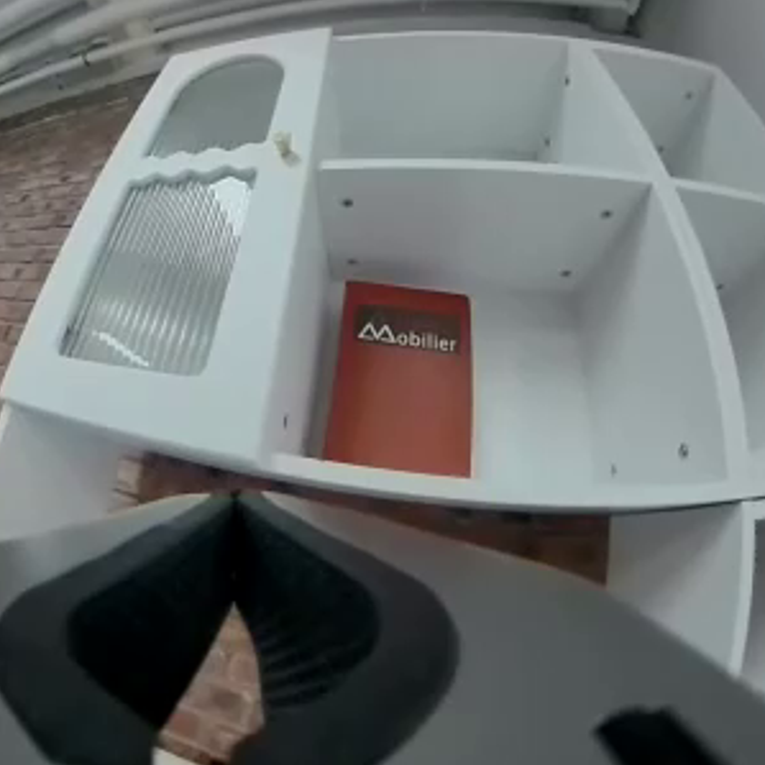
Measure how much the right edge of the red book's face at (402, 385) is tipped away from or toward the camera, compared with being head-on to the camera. 14 deg away
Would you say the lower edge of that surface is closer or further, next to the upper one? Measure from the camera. Closer
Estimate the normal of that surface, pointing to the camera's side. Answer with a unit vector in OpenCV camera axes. [0.18, -0.27, -0.94]
